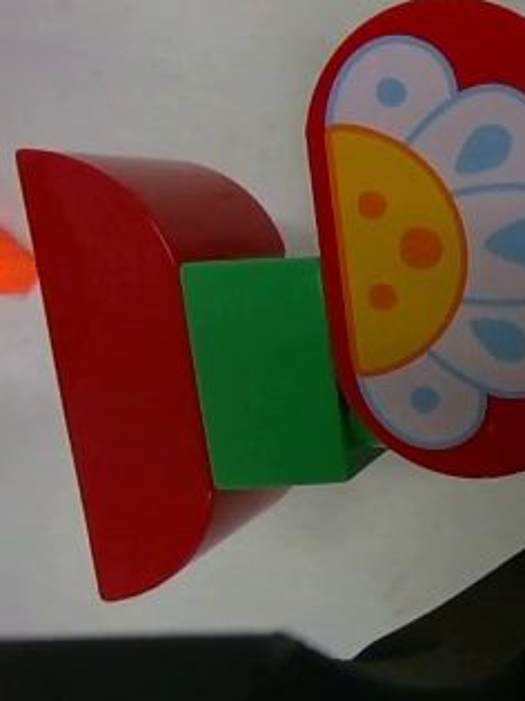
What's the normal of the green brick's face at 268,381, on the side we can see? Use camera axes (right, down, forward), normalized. x=-0.42, y=0.17, z=-0.89
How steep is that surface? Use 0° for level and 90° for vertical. 9°
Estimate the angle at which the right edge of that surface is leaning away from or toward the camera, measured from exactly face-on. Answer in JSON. {"direction": "toward", "degrees": 25}
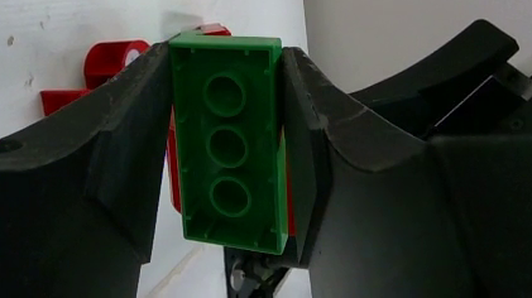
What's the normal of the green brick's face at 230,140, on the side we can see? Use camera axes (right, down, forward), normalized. x=-0.19, y=0.42, z=-0.89
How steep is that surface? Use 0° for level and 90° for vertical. 81°
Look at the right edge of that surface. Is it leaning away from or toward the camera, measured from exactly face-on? toward
